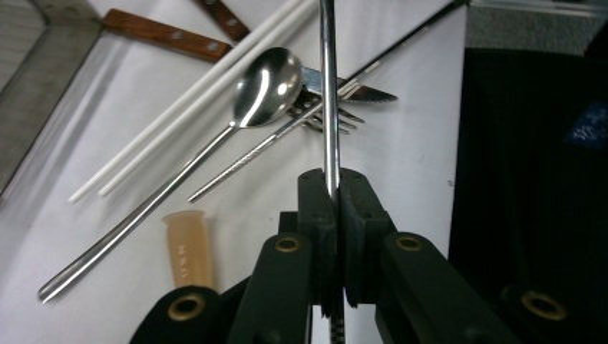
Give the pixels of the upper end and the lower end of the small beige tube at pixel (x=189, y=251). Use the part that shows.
(x=184, y=211) and (x=195, y=293)
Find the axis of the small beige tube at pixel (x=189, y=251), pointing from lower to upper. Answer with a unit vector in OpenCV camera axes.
[-0.23, -0.93, 0.27]
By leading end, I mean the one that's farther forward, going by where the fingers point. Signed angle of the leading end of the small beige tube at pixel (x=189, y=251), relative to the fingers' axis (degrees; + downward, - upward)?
-56
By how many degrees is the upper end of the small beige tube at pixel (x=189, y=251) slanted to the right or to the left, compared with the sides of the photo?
left by 8 degrees
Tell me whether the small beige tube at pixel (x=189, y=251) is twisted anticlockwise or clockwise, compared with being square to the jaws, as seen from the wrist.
anticlockwise
